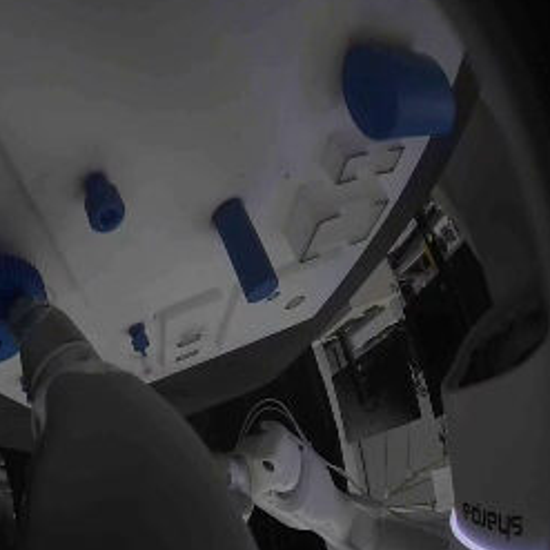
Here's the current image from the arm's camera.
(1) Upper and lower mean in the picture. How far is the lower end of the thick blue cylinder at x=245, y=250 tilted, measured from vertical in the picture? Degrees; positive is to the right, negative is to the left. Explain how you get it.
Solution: Ends: lower x=266, y=300; upper x=223, y=202
Result: 24
